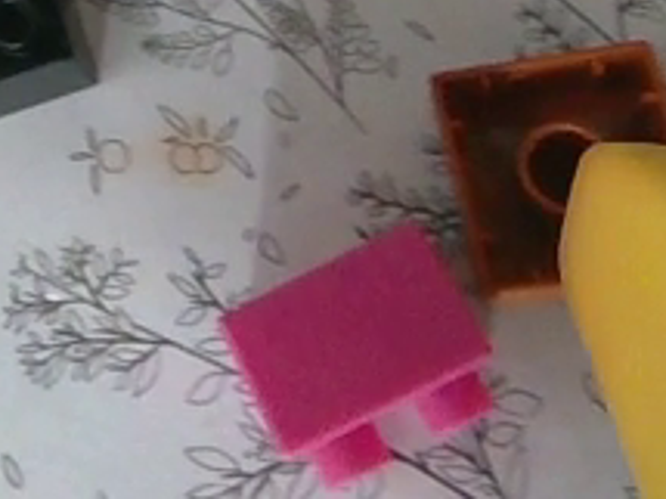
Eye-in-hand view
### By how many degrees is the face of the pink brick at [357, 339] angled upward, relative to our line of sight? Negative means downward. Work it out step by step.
Normal (right, down, forward): [-0.07, -0.16, -0.99]
Result: 6

